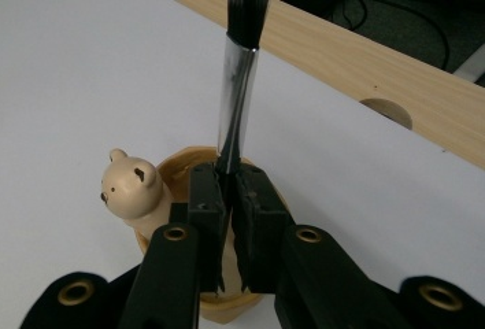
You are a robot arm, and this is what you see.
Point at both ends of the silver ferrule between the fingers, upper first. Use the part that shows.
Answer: <244, 38> and <226, 173>
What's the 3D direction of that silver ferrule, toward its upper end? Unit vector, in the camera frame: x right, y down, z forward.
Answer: (0.13, -0.78, -0.61)
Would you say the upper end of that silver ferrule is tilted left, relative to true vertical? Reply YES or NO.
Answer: NO
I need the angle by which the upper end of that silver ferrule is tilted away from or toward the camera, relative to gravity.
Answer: away by 22 degrees
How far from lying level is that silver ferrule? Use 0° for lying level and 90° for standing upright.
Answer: 66 degrees
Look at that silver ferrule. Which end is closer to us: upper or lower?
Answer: upper
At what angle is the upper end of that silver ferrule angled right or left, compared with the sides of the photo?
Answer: right by 7 degrees
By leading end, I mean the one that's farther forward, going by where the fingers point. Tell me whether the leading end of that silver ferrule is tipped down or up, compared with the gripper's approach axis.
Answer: down
